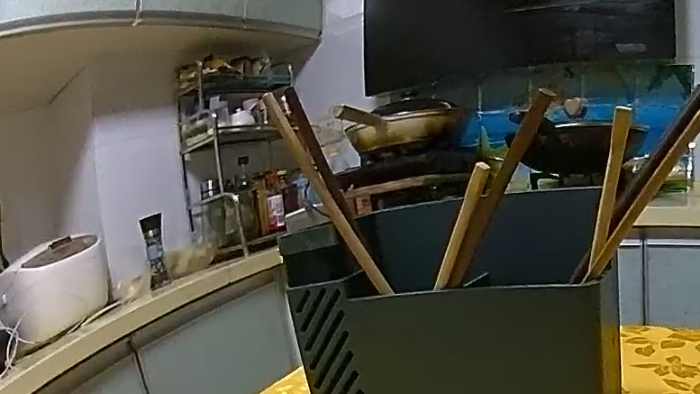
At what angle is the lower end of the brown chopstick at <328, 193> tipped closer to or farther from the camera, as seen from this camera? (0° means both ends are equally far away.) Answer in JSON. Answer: {"direction": "closer", "degrees": 9}
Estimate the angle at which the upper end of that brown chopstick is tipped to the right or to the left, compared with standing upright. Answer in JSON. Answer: {"direction": "left", "degrees": 20}
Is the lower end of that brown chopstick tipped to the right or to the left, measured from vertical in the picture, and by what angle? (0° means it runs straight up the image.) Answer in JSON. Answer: {"direction": "right", "degrees": 28}
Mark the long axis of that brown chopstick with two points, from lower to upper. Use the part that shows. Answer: <385, 298> and <275, 89>
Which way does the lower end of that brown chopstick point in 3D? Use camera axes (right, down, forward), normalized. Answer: (0.49, 0.86, -0.13)
